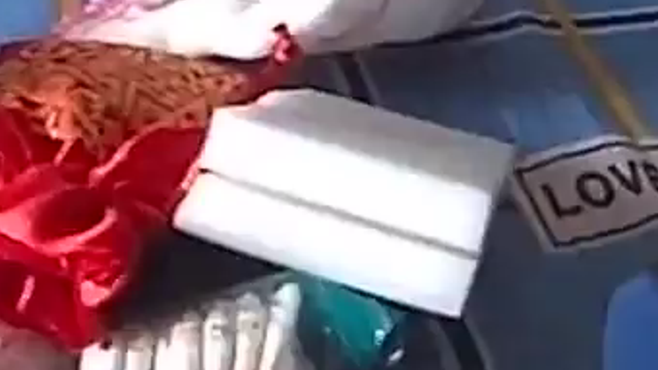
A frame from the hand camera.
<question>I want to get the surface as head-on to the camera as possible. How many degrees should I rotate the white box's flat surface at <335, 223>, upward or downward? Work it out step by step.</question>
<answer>Normal (right, down, forward): (-0.18, 0.00, -0.98)
Result: turn it 2° up</answer>
